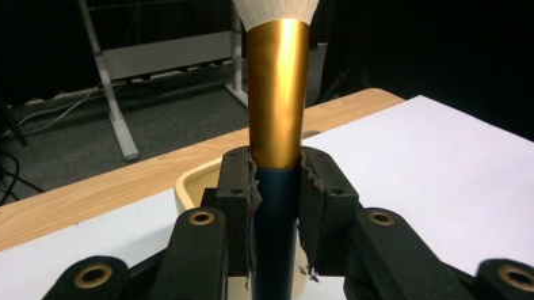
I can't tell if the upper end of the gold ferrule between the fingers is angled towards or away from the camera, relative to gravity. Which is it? away from the camera
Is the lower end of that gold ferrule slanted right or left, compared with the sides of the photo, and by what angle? 1° left
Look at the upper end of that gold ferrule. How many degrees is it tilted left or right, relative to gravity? 4° left
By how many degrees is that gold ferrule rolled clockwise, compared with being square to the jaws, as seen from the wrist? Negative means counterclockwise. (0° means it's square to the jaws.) 0
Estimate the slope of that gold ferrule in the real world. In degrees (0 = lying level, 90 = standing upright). 67°
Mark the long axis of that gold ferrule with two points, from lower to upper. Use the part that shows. 276,169 and 279,19
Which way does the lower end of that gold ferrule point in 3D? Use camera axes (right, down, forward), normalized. x=-0.01, y=0.97, z=0.24
